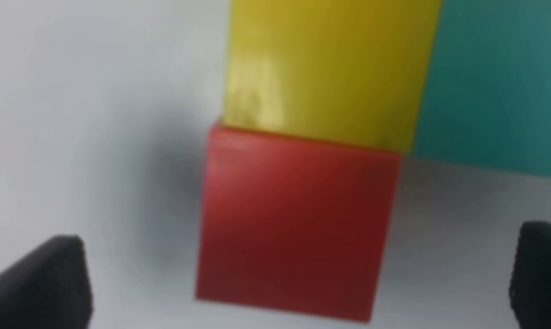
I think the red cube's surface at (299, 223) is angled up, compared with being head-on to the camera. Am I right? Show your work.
Normal (right, down, forward): (-0.08, 0.26, -0.96)
Result: no

